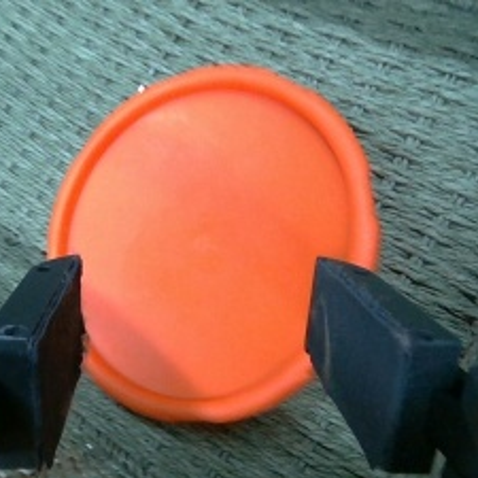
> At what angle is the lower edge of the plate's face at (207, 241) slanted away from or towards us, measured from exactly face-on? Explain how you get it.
Normal (right, down, forward): [-0.15, -0.22, -0.96]
Result: Towards by 13°
